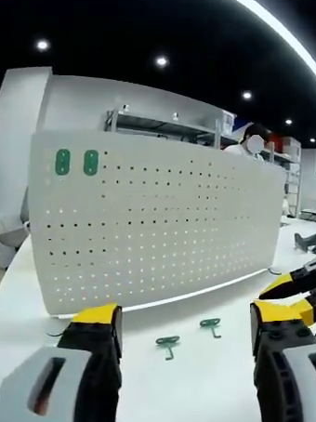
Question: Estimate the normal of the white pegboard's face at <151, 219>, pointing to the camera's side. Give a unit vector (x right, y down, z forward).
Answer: (0.40, 0.17, -0.90)

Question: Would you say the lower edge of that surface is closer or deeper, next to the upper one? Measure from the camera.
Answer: deeper

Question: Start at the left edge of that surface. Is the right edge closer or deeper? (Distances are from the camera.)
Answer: deeper

